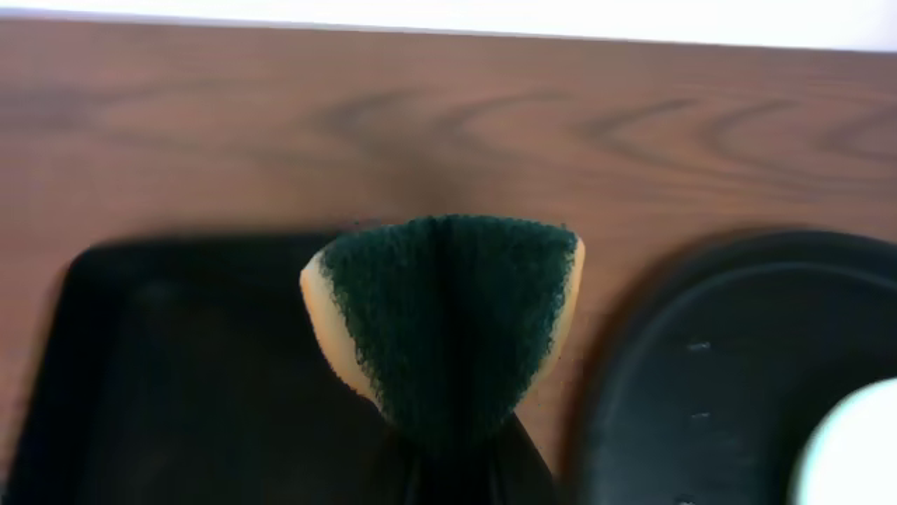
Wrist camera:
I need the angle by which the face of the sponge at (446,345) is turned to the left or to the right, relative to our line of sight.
2° left.
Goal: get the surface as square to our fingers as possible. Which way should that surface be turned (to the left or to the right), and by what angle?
Turn it 2° right.
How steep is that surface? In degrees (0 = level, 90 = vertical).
11°.
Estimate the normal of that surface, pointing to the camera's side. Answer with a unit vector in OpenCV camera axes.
x=-0.03, y=-0.27, z=-0.96
